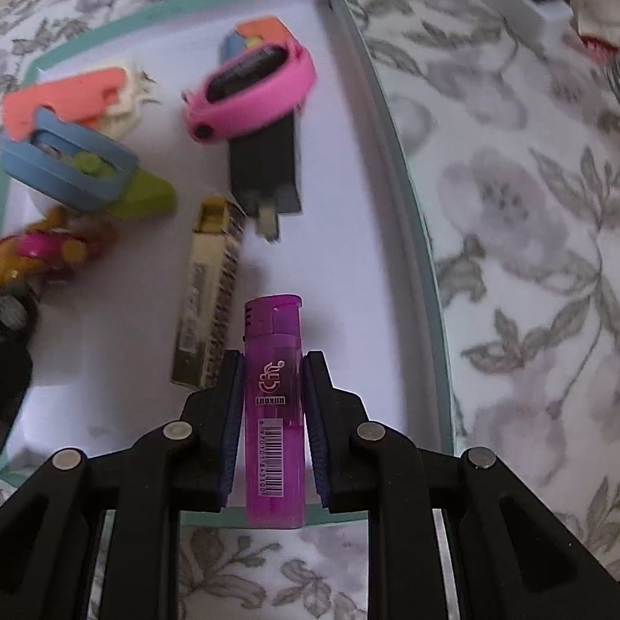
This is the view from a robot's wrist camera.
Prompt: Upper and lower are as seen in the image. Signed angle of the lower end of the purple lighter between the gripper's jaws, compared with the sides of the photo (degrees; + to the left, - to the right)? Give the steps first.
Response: Ends: lower <272, 528>; upper <273, 294>
Result: 0

